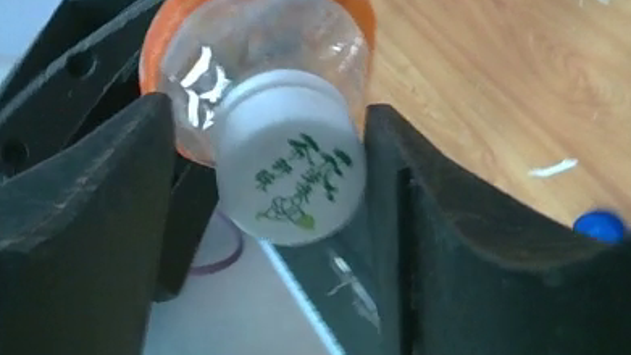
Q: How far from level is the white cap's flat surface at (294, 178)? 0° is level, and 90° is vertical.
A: 49°
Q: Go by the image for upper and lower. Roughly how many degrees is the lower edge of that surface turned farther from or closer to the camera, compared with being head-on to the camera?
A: 25° farther
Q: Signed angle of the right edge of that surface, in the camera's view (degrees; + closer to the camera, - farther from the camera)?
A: 3
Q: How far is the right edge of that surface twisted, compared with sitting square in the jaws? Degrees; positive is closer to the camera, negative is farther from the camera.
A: 2
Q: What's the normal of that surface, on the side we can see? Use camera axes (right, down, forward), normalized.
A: [-0.02, 0.43, -0.90]
